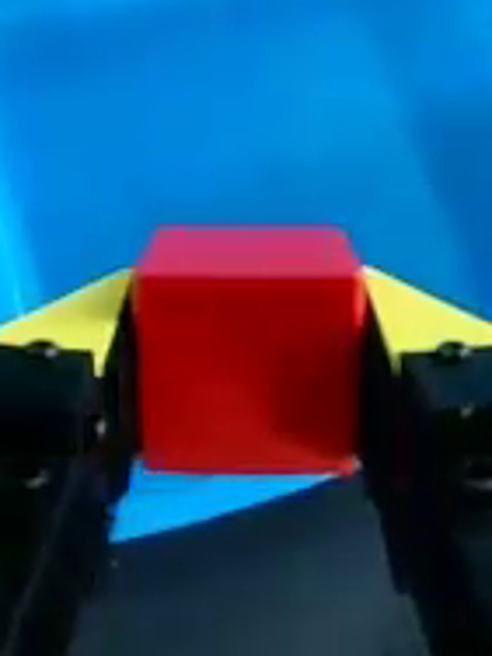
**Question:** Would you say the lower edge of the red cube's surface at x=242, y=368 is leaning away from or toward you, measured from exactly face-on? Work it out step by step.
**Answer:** Normal (right, down, forward): (0.01, 0.44, -0.90)
Result: Away from me

